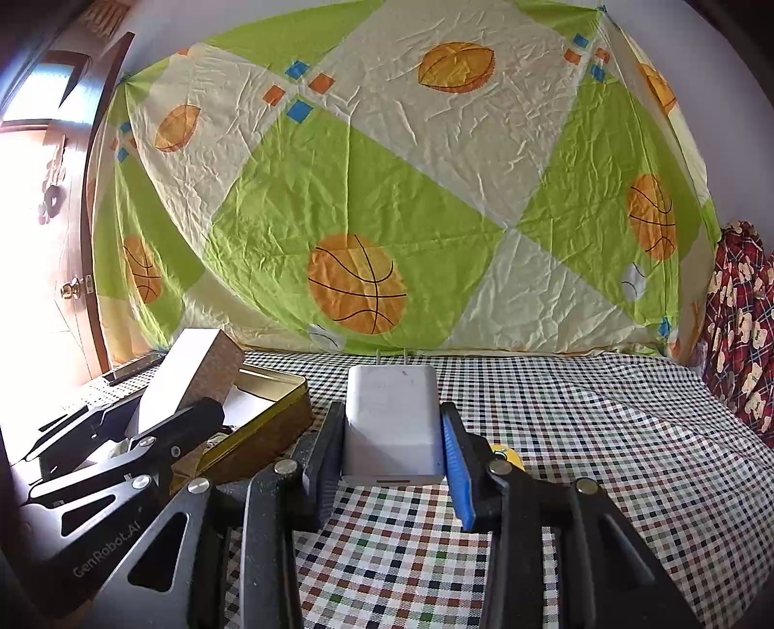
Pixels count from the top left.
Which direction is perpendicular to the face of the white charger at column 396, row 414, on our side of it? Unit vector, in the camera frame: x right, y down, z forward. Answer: x=-0.02, y=-0.69, z=-0.73
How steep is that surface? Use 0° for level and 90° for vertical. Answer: 33°.
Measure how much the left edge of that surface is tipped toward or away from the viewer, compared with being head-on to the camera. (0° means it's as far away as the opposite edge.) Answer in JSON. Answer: {"direction": "none", "degrees": 0}
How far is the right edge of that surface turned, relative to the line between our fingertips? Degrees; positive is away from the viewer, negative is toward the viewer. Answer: -1
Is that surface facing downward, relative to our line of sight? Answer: No.
